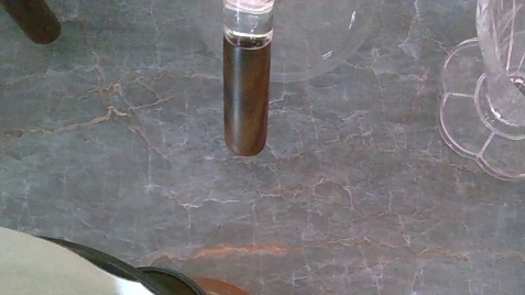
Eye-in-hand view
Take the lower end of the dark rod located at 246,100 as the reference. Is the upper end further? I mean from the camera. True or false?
False.
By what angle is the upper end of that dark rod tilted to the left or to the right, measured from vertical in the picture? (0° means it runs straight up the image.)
Right by 3°.
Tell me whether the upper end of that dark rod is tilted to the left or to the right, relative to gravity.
Right.
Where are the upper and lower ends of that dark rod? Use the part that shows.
248,41 and 243,155
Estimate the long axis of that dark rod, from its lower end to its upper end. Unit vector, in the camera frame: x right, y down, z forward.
(0.08, -0.76, -0.65)
